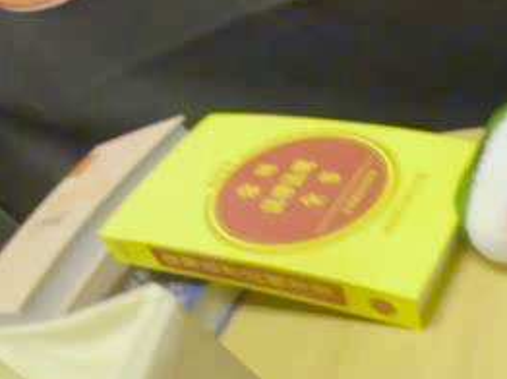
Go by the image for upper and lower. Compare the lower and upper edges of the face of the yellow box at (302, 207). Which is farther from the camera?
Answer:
the upper edge
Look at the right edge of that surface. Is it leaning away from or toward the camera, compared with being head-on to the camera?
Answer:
toward the camera
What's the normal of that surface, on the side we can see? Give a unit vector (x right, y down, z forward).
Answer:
x=-0.27, y=-0.69, z=-0.67
